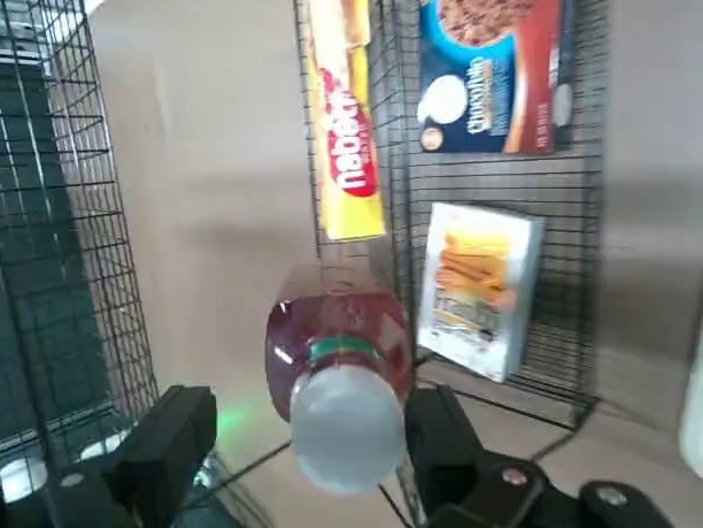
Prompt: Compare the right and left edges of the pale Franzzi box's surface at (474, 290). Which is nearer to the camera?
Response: The right edge

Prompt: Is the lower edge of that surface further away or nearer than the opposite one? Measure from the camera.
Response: Further away

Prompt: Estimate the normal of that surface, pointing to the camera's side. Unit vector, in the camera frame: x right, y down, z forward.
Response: [-0.67, 0.18, -0.72]

